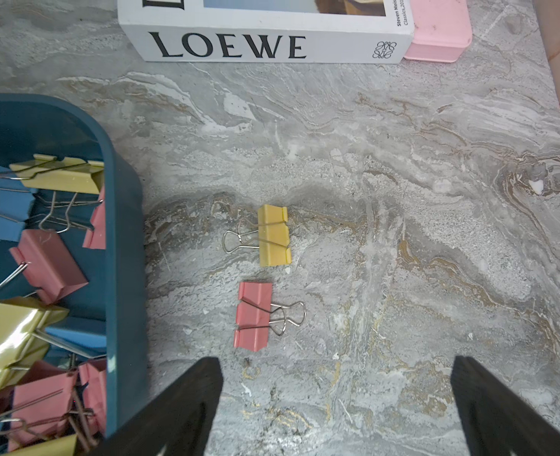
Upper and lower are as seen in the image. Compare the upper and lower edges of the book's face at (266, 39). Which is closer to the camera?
upper
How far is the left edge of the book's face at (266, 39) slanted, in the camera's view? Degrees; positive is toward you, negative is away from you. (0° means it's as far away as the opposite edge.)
4
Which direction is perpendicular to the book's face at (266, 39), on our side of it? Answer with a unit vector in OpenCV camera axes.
x=0.12, y=0.98, z=-0.17
